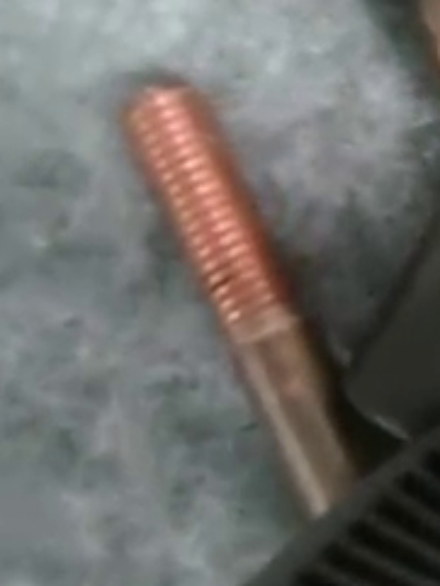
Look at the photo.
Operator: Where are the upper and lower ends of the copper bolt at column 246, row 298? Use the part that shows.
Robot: column 154, row 84 and column 335, row 505
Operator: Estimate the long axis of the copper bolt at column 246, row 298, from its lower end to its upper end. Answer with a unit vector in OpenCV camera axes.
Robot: (-0.37, -0.91, 0.17)
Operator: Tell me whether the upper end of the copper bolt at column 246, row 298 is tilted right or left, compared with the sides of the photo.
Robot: Left.
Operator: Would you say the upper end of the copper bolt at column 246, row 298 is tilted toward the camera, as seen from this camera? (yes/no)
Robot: No.
